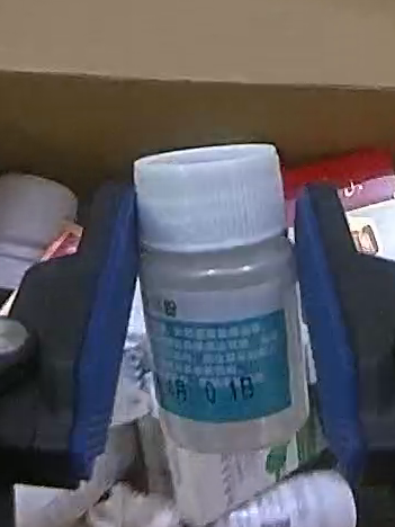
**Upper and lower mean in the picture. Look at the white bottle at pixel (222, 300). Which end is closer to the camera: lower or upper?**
the upper end

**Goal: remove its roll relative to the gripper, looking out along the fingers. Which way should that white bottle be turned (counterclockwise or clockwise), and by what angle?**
turn it 7 degrees clockwise

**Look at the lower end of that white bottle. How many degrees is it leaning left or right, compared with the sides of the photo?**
6 degrees right

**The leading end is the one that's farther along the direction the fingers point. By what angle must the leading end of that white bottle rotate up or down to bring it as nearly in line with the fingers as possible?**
turn it 67 degrees down

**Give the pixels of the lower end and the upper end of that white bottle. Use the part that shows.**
(239, 451) and (205, 147)

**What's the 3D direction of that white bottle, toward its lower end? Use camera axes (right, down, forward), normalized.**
x=0.11, y=0.97, z=0.21

